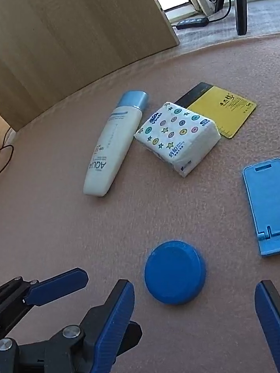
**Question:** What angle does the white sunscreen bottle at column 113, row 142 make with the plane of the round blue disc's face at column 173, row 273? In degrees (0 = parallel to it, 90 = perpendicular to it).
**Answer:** 2 deg.

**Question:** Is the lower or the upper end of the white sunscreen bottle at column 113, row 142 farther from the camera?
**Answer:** Upper.

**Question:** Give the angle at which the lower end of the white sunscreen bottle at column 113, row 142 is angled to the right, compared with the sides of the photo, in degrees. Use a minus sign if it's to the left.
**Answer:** -23

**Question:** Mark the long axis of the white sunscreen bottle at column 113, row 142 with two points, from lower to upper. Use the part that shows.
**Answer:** column 93, row 197 and column 138, row 89

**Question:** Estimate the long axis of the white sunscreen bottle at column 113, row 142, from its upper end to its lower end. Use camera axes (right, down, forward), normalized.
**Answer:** (-0.30, 0.92, -0.27)

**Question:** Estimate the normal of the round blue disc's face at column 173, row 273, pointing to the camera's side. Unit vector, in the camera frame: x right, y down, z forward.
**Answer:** (-0.57, -0.43, -0.70)

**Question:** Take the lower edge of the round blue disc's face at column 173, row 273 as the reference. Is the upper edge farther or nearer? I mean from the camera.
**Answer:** Farther.

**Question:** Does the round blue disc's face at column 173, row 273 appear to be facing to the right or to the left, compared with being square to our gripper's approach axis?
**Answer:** Left.

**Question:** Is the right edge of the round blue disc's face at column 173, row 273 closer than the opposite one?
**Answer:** Yep.

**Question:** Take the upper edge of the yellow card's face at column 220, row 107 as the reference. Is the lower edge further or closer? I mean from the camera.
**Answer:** Closer.

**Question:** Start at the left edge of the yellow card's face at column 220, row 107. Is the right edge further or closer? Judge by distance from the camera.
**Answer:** Closer.

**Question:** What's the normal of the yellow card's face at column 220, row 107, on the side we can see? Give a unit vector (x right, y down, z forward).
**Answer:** (-0.58, -0.44, -0.69)

